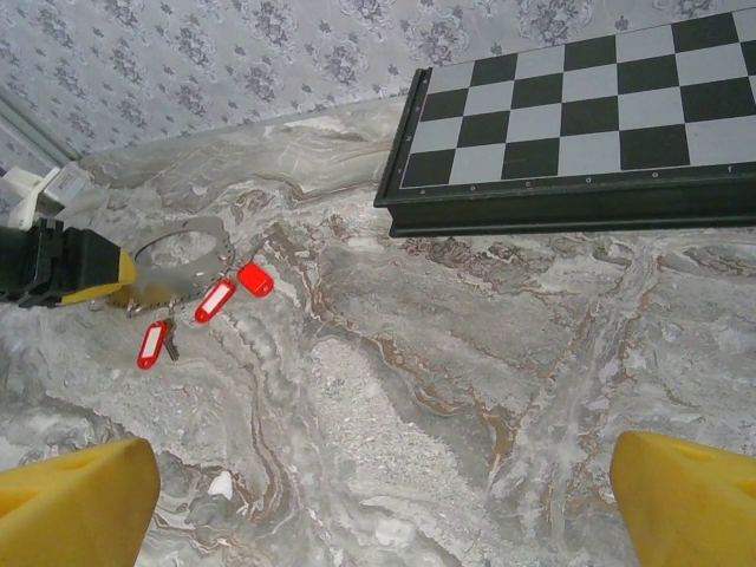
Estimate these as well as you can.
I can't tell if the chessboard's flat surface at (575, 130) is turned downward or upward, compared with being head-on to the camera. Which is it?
Up.

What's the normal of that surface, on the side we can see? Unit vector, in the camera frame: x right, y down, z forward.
[-0.35, -0.54, -0.77]

